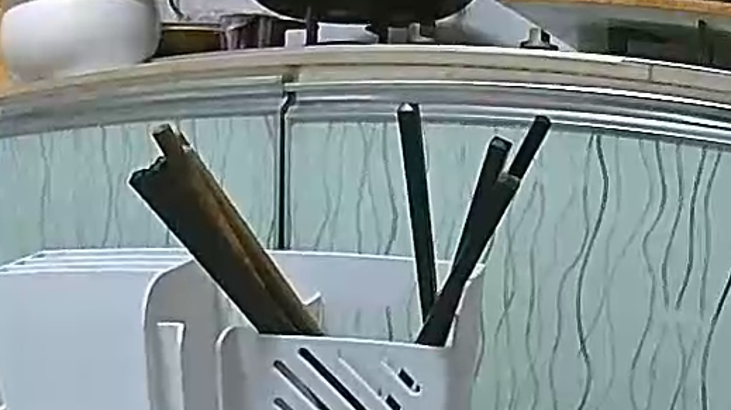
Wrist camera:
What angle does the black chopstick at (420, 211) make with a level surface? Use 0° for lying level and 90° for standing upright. 62 deg
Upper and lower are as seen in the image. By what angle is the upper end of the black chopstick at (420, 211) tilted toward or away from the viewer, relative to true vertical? 27 deg toward
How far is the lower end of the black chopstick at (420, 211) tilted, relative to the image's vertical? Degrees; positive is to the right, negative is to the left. 6
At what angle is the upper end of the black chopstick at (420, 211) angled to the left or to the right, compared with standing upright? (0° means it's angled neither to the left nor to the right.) 8 deg left
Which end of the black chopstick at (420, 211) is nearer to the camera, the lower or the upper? upper
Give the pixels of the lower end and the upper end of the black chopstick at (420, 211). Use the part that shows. (431, 321) and (407, 103)
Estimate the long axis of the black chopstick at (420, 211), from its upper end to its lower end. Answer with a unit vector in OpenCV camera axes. [0.13, 0.84, 0.53]
